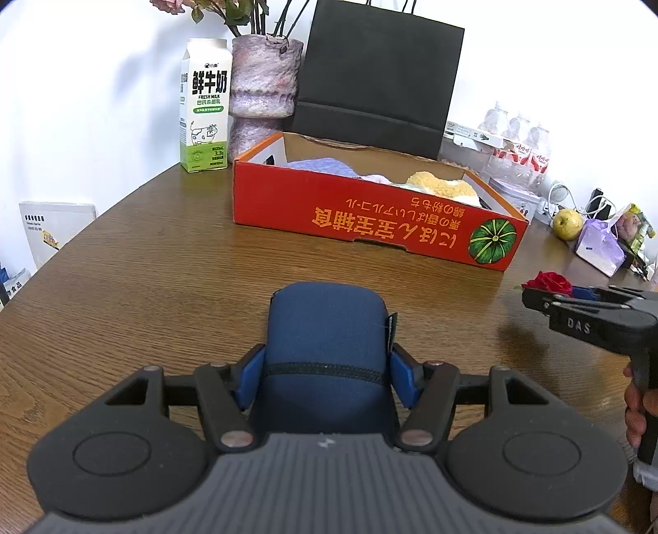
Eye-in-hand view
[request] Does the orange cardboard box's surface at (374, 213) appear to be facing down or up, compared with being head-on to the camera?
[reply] down
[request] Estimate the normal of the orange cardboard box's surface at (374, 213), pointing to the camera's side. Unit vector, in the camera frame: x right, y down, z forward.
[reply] [-0.07, 0.57, -0.82]
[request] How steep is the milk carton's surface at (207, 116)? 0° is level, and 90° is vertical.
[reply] 89°
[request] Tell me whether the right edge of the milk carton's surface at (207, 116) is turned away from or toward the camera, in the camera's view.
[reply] away
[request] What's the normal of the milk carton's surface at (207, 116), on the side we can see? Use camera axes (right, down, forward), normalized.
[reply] [0.59, 0.50, -0.64]
